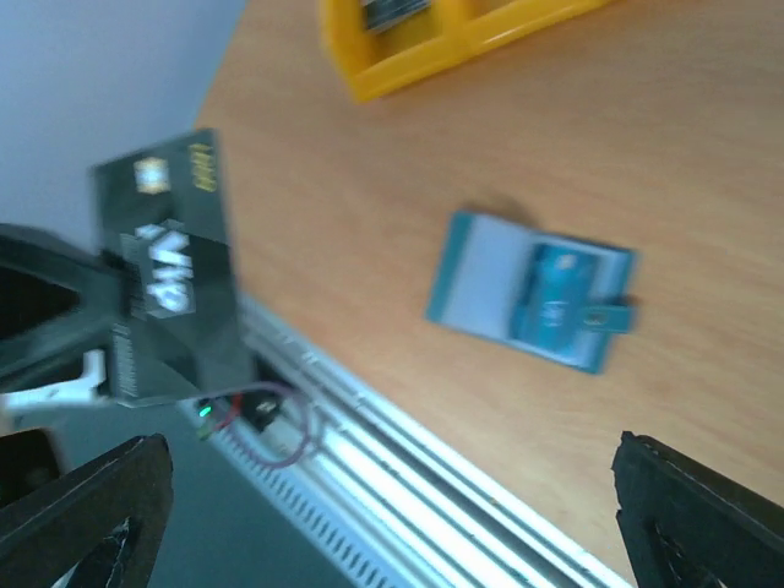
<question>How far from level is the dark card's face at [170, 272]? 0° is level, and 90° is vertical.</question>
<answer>18°</answer>
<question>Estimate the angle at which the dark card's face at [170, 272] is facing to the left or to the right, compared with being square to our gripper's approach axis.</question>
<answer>12° left</answer>
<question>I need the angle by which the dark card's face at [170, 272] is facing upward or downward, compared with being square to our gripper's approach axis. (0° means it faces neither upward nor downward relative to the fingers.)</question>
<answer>27° up</answer>
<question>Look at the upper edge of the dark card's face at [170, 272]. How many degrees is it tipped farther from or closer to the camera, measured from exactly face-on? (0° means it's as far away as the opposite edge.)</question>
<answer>3° farther</answer>
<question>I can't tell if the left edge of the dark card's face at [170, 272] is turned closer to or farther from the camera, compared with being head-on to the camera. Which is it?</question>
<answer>farther</answer>
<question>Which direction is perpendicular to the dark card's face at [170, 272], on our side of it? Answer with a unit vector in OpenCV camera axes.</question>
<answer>(-0.19, -0.01, -0.98)</answer>
